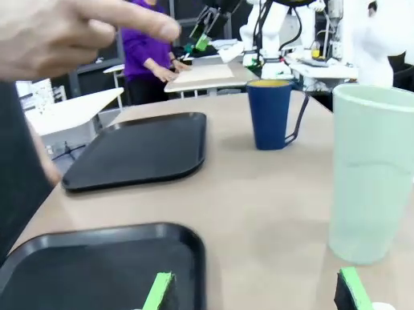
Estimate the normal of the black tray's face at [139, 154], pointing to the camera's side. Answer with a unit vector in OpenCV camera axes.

x=-0.12, y=-0.91, z=-0.40

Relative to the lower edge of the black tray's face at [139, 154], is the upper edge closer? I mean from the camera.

nope

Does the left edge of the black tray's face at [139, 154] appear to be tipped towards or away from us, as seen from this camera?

away

